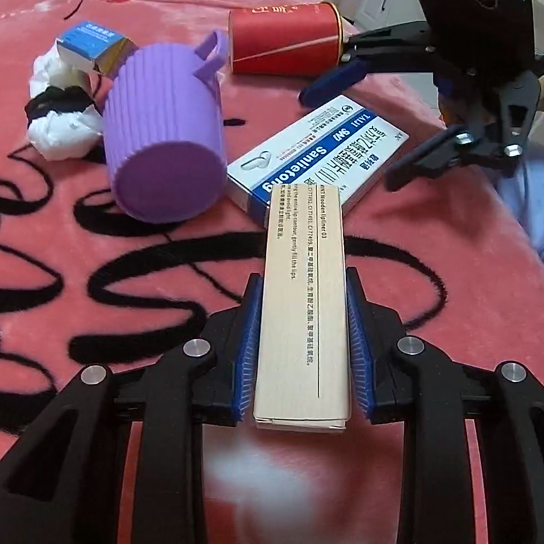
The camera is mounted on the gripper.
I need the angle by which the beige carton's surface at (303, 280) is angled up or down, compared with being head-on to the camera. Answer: 30 degrees up
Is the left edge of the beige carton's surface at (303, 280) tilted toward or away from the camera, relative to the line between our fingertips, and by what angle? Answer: 2 degrees away from the camera
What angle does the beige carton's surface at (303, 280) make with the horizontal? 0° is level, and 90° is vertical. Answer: 14 degrees
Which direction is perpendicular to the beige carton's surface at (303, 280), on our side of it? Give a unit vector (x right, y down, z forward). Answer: [-0.08, -0.52, -0.85]
